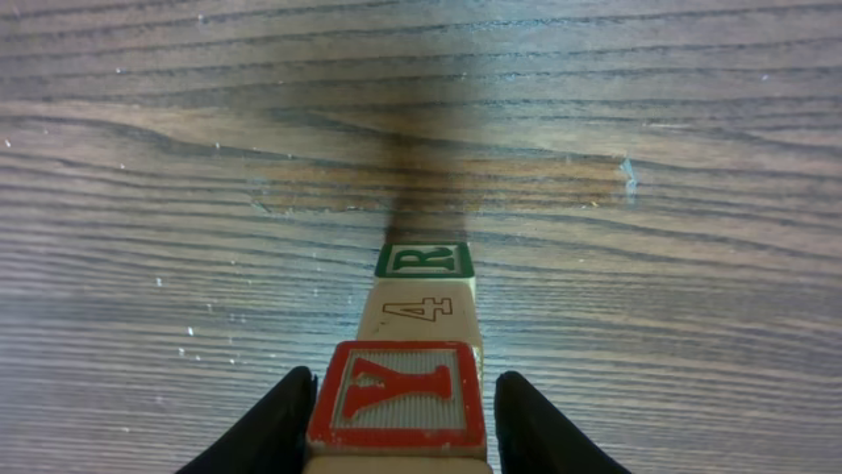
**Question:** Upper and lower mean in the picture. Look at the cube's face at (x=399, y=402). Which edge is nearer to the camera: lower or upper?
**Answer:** lower

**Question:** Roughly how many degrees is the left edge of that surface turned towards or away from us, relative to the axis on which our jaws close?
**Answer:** away by 1°

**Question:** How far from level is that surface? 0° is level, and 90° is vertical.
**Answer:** 88°

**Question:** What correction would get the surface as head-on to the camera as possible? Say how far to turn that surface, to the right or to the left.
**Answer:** turn it right by 2°

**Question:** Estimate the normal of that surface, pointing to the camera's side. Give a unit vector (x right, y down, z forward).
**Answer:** x=0.00, y=-0.93, z=-0.37

